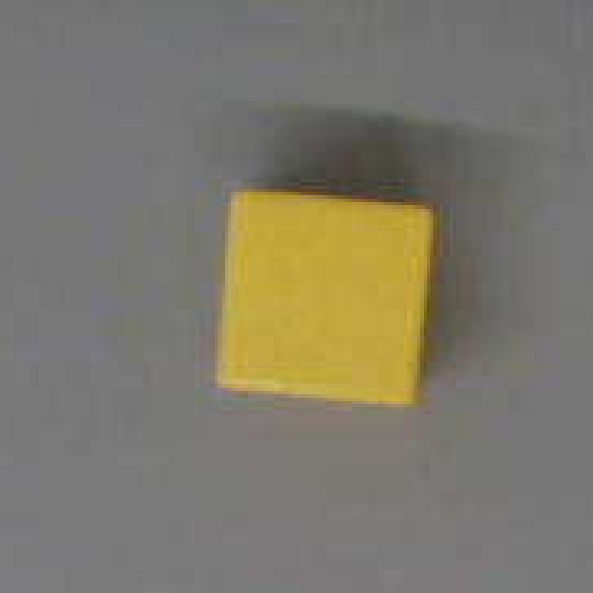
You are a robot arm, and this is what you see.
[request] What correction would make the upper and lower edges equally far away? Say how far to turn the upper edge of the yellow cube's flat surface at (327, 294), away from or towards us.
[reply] Turn it away from us by 3 deg.
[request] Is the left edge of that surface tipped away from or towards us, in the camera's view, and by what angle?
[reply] 0 deg.
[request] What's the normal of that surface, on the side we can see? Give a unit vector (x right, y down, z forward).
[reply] x=-0.02, y=0.05, z=-1.00
